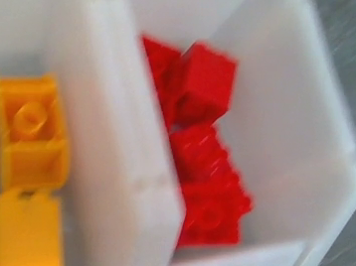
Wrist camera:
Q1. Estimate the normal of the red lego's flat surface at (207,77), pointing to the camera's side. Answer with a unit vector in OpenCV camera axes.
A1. [0.45, -0.42, -0.79]

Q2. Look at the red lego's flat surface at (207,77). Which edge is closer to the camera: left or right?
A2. the left edge

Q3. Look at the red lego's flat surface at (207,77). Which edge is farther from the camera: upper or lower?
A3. the upper edge

